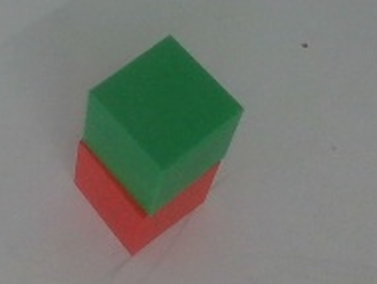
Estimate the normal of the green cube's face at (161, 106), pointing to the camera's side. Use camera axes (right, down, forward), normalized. x=0.11, y=-0.43, z=-0.89
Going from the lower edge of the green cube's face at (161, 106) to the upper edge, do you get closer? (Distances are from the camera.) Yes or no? no
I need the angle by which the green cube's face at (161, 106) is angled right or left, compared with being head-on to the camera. right by 6°
